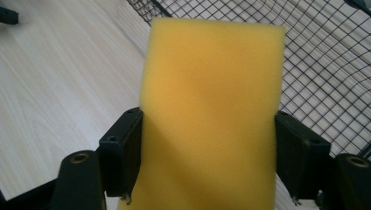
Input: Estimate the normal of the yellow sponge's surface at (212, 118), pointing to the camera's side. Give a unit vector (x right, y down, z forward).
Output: [-0.08, -0.04, -1.00]
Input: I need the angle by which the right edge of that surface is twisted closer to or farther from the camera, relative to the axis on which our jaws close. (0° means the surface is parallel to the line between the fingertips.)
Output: closer to the camera by 5 deg
